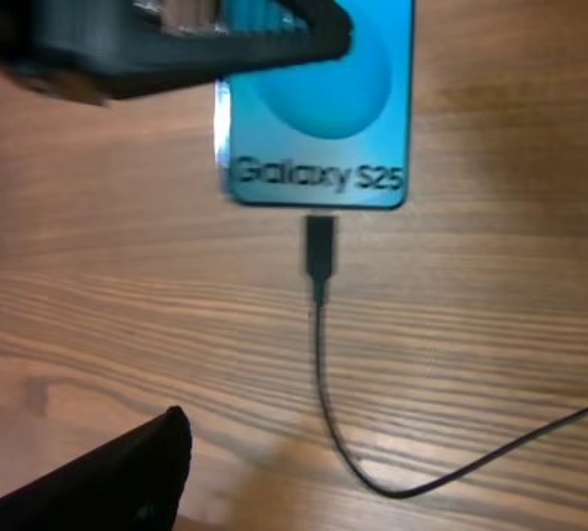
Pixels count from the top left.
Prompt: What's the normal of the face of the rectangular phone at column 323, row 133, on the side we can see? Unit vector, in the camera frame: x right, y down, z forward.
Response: x=0.20, y=0.08, z=-0.98

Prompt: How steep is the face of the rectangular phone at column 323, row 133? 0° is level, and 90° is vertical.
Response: 49 degrees

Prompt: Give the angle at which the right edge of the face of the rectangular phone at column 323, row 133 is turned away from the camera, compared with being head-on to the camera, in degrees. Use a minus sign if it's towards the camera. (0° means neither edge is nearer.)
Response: 15

